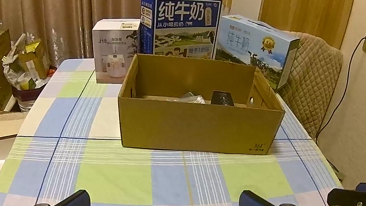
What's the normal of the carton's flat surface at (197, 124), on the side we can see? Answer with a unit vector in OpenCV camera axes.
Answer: x=0.02, y=0.57, z=-0.82
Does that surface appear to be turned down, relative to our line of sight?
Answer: yes
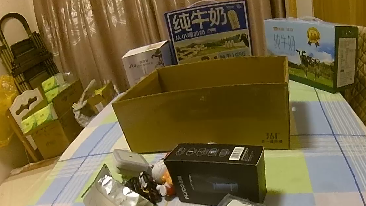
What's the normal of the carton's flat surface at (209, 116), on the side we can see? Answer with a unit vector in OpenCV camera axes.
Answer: x=-0.32, y=0.43, z=-0.84
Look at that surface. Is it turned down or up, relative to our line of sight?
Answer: down
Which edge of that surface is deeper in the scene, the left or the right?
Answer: left
